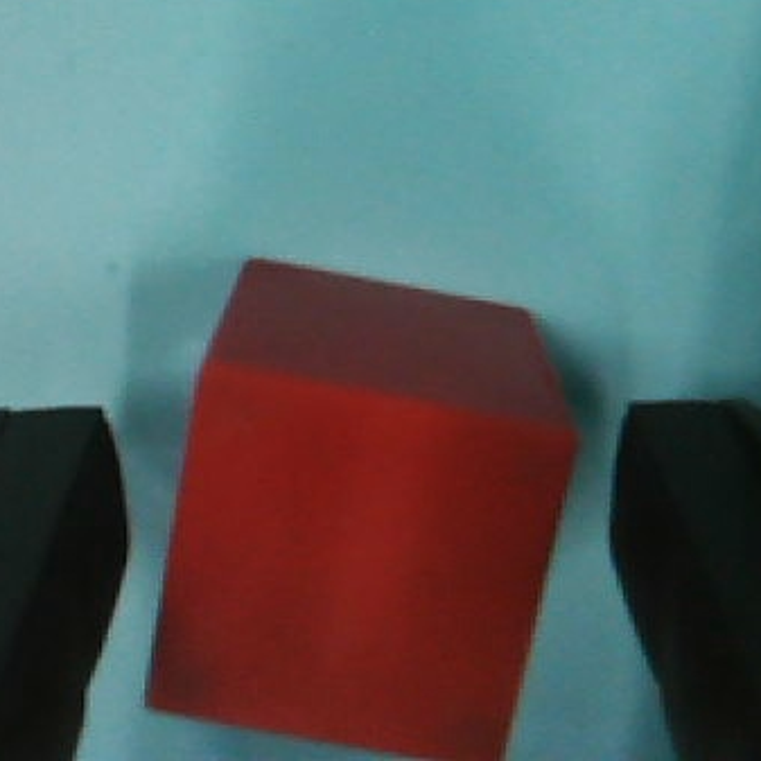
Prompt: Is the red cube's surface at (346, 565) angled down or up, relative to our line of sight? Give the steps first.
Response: Normal (right, down, forward): [-0.03, 0.33, -0.94]
Result: Down.

